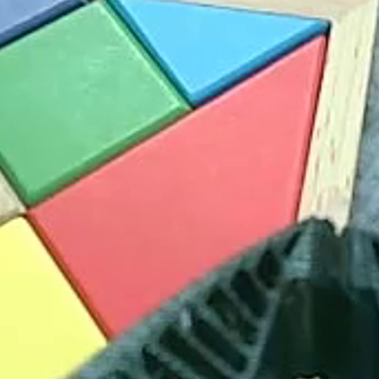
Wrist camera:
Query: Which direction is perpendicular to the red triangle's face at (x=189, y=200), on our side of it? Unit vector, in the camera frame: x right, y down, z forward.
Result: (-0.09, -0.45, -0.89)
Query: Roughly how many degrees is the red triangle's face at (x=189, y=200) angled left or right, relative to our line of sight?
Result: Left by 6 degrees
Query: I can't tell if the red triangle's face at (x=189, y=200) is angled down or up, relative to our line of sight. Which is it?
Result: Up
